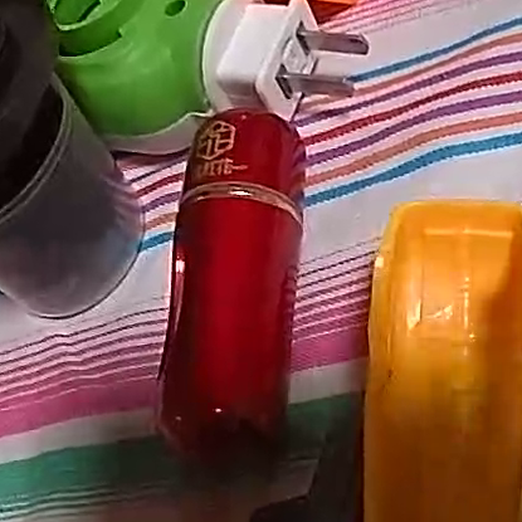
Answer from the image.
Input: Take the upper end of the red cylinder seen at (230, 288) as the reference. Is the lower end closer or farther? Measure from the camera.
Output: Closer
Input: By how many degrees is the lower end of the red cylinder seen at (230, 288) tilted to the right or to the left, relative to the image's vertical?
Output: 5° left
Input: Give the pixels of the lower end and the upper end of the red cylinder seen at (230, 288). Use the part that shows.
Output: (218, 467) and (250, 110)
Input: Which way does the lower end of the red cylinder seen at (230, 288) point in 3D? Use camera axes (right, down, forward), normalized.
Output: (-0.08, 0.94, -0.32)
